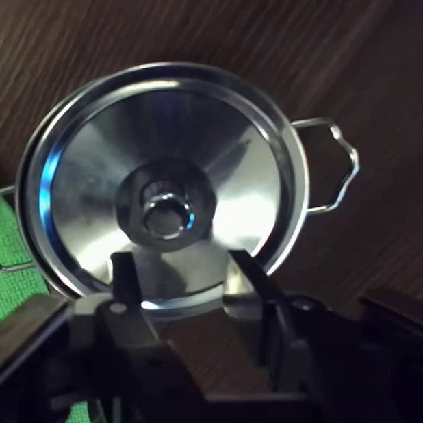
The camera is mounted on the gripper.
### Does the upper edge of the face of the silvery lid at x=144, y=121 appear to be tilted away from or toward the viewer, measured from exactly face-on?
Toward the viewer

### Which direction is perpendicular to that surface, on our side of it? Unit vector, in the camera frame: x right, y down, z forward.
x=0.13, y=0.36, z=-0.92

